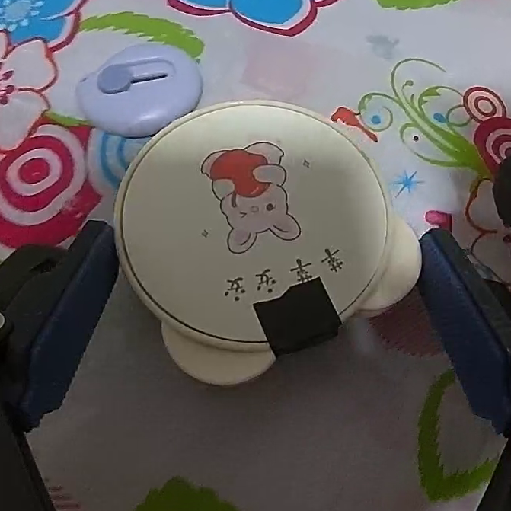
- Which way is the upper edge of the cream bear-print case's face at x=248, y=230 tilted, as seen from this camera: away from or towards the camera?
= Away.
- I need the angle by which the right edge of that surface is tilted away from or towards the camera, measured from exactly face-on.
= 0 degrees.
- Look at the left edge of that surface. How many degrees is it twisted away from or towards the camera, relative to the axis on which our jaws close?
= 0 degrees.
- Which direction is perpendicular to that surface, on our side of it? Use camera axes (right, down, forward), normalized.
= x=0.01, y=-0.35, z=-0.94
